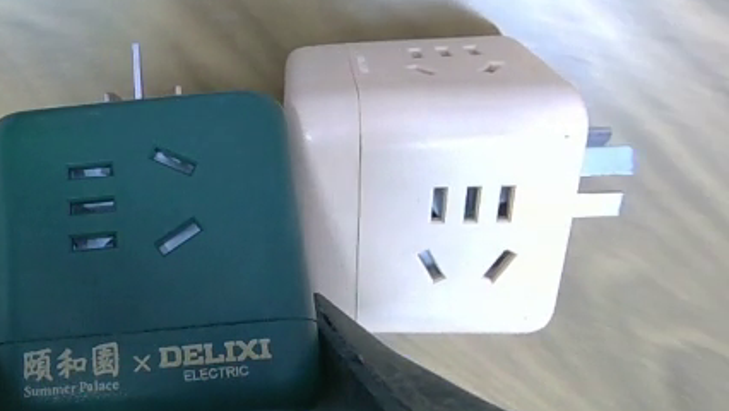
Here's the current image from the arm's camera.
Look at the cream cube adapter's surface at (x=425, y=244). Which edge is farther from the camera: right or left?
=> The right edge.
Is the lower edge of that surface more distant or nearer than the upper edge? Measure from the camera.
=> More distant.
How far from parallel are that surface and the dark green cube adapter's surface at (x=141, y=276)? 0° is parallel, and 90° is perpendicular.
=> 36°.
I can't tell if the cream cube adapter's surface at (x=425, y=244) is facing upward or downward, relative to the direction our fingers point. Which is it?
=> Upward.
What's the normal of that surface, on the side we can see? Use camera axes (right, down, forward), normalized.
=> (0.16, 0.36, -0.92)
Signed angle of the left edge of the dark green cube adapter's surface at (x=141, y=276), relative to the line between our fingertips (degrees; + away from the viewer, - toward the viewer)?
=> 0
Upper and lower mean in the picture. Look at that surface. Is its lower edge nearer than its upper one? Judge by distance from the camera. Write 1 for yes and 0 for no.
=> 1
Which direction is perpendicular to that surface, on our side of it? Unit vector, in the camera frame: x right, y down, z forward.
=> (0.24, -0.25, -0.94)
